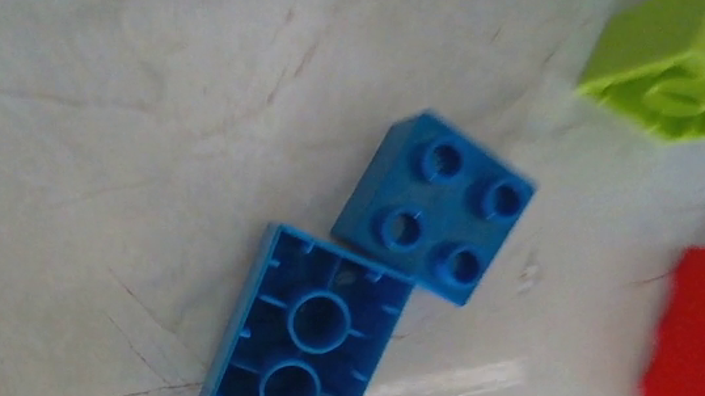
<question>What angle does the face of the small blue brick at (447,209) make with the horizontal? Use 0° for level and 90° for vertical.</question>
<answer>2 degrees.</answer>
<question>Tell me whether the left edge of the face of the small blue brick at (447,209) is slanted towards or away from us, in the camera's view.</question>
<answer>Towards.</answer>
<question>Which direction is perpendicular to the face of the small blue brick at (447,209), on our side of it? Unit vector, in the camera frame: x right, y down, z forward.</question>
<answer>[0.27, -0.04, -0.96]</answer>
